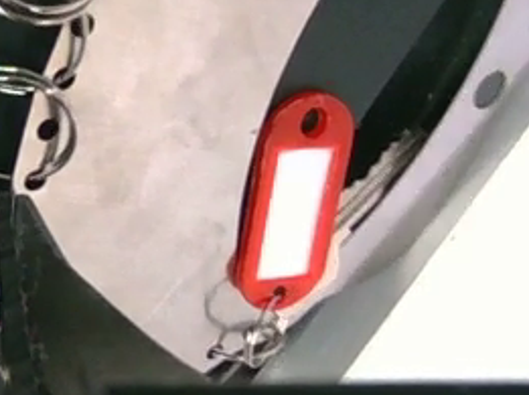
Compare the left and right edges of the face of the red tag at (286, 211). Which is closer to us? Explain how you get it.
Normal (right, down, forward): (0.54, 0.44, -0.72)
Result: Left.
